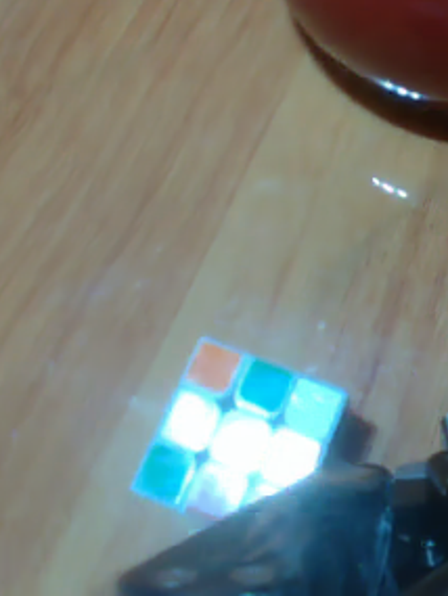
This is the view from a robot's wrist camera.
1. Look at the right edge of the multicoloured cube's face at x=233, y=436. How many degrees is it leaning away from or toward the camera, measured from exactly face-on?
7 degrees toward
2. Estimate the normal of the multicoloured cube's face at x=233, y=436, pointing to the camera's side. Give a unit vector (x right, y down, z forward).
(-0.13, -0.22, -0.97)
